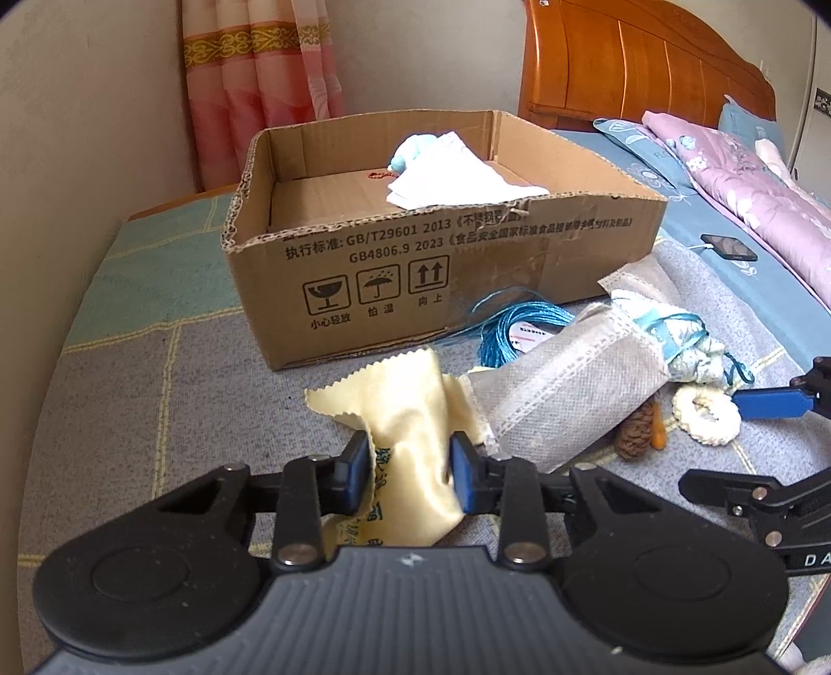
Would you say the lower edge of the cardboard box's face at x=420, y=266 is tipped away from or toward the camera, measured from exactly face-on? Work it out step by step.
Normal (right, down, forward): [0.31, 0.67, -0.67]
Result: Away from the camera
